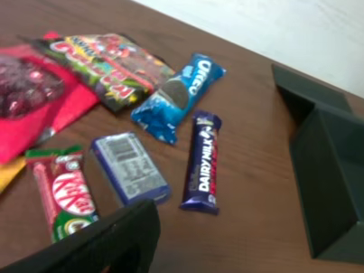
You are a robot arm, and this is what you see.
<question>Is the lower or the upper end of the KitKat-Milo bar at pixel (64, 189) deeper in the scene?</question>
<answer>The upper end</answer>
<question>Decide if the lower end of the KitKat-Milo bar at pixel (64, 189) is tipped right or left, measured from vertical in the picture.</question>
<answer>Right</answer>
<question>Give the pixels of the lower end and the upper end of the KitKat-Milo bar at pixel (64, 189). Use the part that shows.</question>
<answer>(77, 233) and (51, 145)</answer>
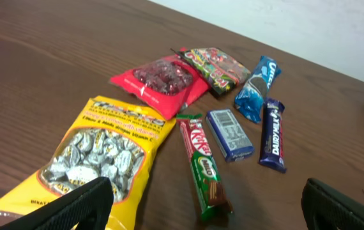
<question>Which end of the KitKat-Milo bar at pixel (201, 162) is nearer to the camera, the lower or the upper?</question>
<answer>The lower end</answer>
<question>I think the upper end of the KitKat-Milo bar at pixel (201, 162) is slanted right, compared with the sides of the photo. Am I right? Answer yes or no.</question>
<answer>No</answer>
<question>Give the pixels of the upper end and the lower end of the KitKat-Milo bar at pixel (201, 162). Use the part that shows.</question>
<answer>(187, 112) and (218, 217)</answer>
